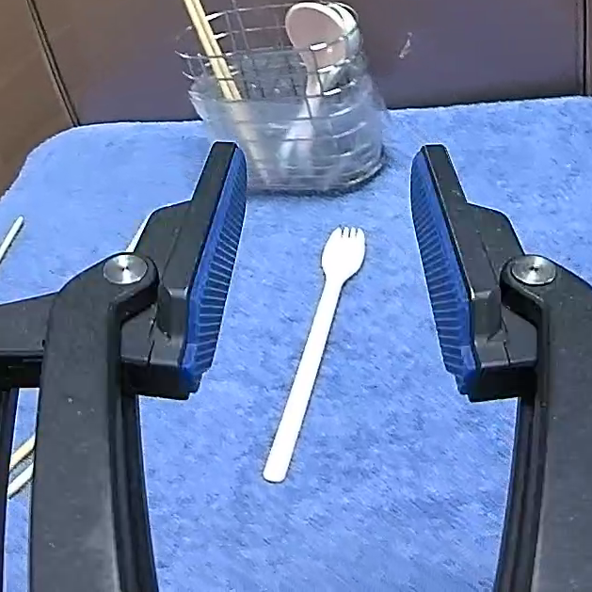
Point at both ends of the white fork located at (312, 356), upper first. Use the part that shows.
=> (351, 226) and (270, 482)
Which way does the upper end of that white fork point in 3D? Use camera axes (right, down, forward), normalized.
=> (0.27, -0.78, 0.56)
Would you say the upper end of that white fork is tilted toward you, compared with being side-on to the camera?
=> no
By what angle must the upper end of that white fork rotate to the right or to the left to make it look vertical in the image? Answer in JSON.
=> {"turn": "left", "degrees": 17}
